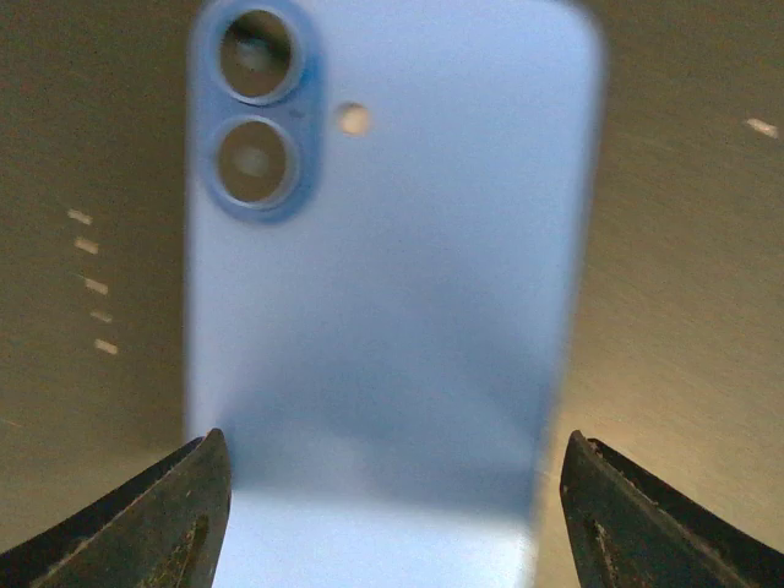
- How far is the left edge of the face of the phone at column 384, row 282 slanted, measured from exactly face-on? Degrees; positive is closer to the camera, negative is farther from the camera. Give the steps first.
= Normal (right, down, forward): (-0.04, 0.12, -0.99)
Result: -3
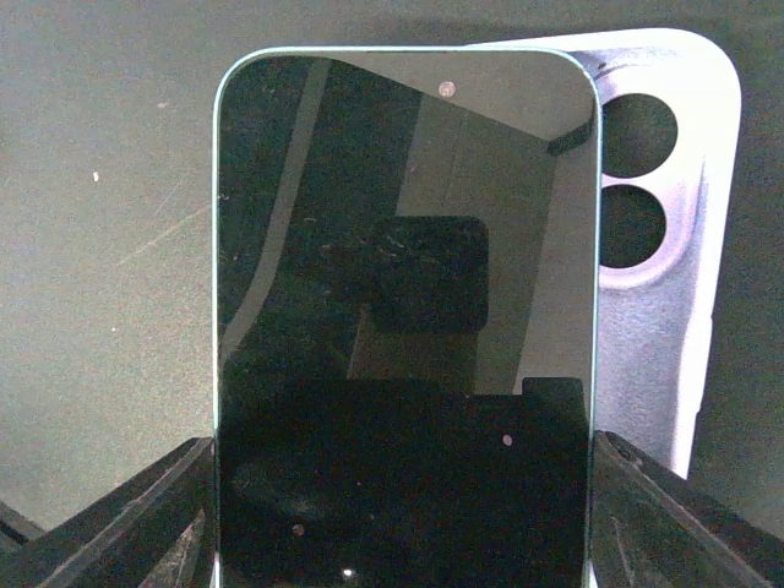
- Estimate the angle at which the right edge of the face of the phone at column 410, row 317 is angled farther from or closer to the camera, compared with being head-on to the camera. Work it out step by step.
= Normal (right, down, forward): (-0.05, 0.00, -1.00)
Result: 1° closer
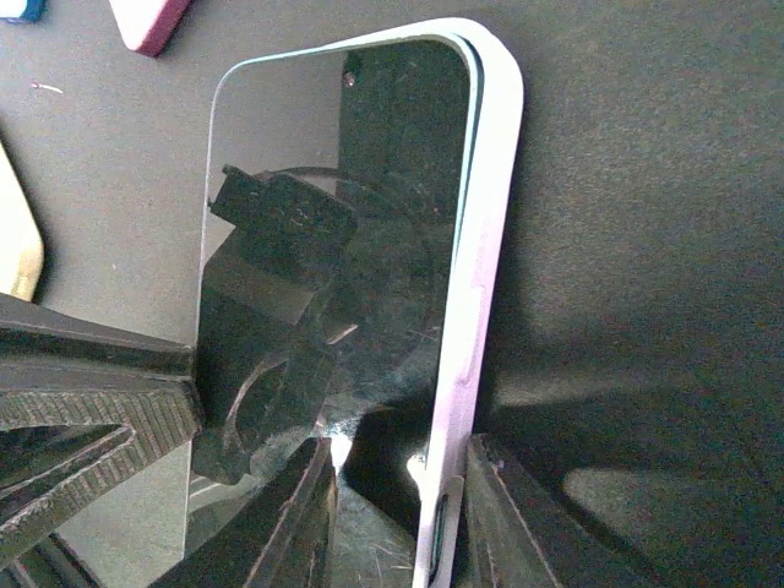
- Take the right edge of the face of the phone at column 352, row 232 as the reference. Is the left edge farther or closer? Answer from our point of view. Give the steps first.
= Normal (right, down, forward): (-0.57, 0.02, -0.82)
Result: farther
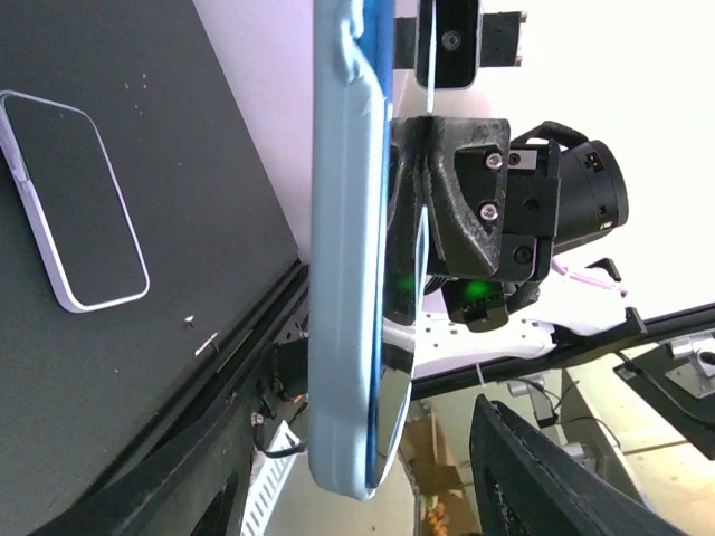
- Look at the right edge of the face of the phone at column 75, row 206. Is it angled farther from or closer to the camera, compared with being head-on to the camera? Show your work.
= Normal (right, down, forward): (0.92, -0.28, -0.26)
Result: farther
